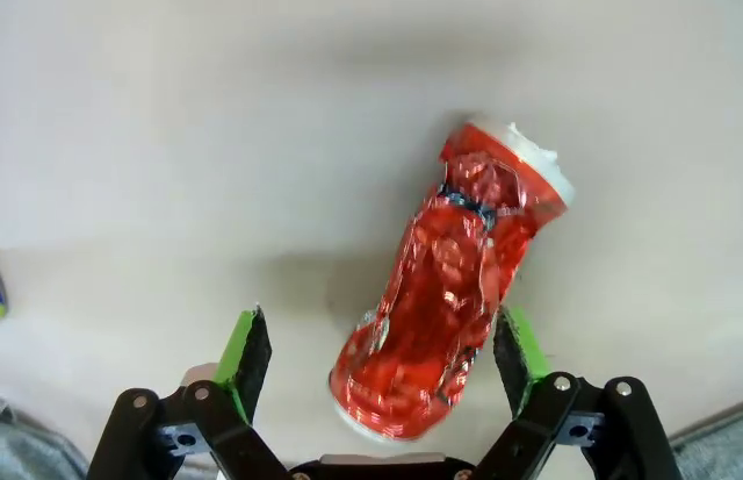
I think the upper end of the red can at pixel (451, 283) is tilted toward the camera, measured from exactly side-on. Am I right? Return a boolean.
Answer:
True
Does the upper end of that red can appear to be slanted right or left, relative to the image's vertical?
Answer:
Right.
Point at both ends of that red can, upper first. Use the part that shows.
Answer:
(520, 128) and (371, 432)
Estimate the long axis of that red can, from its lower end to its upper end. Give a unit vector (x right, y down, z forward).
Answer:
(0.40, -0.90, -0.18)
